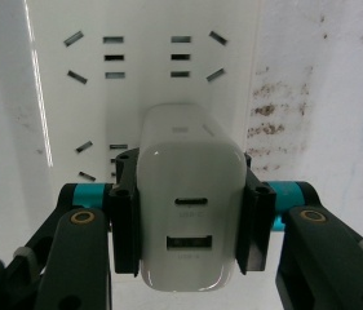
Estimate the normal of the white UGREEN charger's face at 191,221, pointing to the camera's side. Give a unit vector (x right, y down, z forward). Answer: [0.12, 0.34, -0.93]
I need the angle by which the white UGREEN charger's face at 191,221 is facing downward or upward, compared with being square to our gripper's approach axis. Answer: 2° downward
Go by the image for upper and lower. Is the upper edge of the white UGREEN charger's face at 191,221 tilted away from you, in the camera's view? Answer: no
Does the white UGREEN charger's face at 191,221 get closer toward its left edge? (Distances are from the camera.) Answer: yes
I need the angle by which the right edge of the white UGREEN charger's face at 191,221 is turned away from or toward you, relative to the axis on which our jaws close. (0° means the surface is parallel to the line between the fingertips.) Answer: 1° away from me
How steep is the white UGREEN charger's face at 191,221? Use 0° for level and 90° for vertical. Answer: 4°
